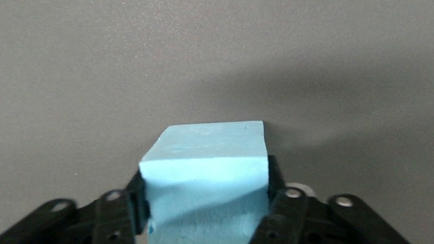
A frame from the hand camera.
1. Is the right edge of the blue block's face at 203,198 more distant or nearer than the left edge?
Nearer.
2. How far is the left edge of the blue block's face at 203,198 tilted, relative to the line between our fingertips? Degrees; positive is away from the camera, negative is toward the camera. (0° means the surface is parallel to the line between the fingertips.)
3
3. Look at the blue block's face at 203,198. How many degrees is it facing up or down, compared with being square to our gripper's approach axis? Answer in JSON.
{"direction": "none", "degrees": 0}
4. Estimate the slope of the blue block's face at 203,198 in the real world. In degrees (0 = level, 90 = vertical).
1 degree.
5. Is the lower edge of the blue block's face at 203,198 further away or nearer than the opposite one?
Further away.
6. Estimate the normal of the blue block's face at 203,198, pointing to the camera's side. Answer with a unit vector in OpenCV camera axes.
[-0.09, 0.26, -0.96]
